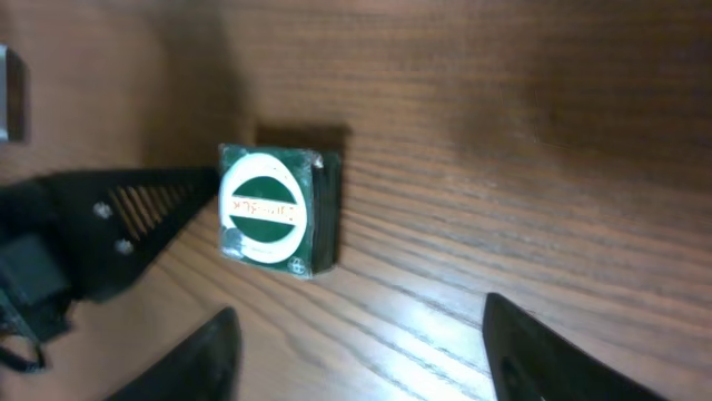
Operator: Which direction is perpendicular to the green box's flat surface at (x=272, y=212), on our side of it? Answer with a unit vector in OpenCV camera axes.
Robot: x=-0.43, y=0.12, z=-0.89
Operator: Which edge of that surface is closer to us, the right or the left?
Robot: right
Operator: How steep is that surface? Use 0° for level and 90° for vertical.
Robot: 4°
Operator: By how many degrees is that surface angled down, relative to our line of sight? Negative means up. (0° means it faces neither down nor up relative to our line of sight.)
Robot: 11
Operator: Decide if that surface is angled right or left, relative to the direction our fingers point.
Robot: left
